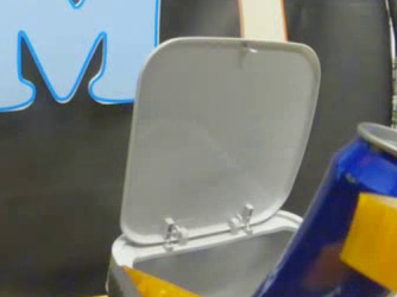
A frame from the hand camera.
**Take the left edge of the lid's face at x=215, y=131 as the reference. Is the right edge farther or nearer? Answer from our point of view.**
Farther.

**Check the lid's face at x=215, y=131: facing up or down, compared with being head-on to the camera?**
Down.

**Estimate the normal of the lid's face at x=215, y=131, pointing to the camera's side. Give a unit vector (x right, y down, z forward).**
[0.49, 0.40, -0.77]

